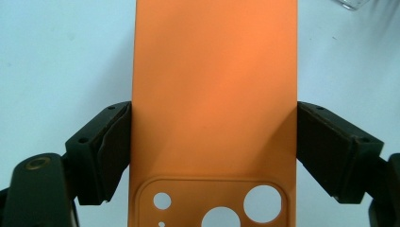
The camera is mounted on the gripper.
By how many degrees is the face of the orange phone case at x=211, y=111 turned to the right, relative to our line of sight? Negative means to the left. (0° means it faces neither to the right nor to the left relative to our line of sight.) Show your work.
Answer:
Normal (right, down, forward): [0.01, -0.05, -1.00]
Result: 4
